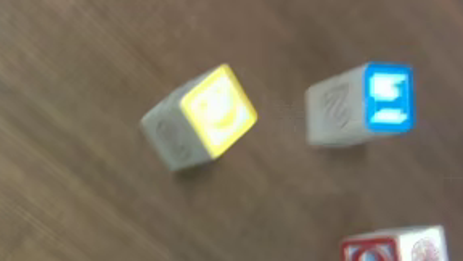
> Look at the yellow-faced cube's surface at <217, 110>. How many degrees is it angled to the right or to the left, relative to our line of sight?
Right by 39°
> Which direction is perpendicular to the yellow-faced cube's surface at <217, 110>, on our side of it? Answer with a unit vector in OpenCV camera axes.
[0.63, -0.20, -0.75]
